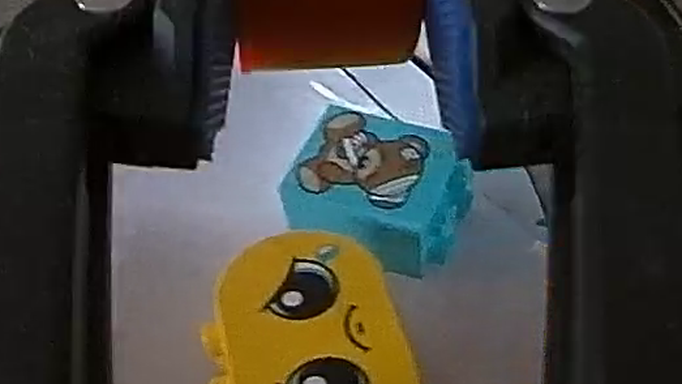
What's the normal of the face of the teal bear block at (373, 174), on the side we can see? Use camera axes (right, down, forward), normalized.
[-0.05, -0.53, -0.85]
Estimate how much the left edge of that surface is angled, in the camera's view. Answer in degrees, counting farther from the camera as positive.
2
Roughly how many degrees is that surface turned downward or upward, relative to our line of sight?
Up by 33 degrees.
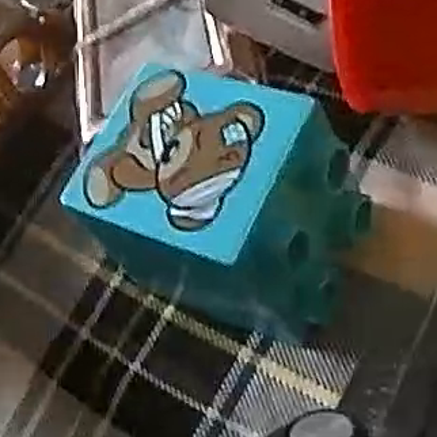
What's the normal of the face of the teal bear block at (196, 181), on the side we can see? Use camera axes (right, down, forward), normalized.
[-0.41, -0.49, -0.77]
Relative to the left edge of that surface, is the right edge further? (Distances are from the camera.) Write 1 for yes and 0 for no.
0
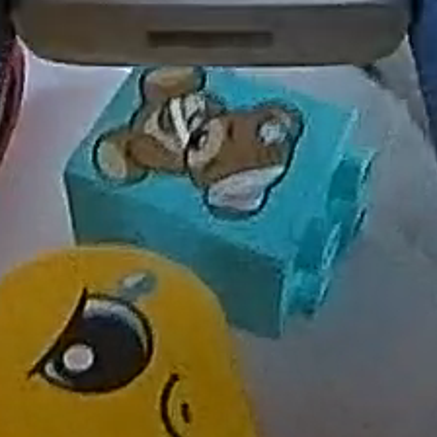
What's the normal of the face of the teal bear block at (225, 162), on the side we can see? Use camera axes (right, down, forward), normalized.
[0.01, -0.53, -0.85]
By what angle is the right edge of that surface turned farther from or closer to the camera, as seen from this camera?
Farther by 1 degree.
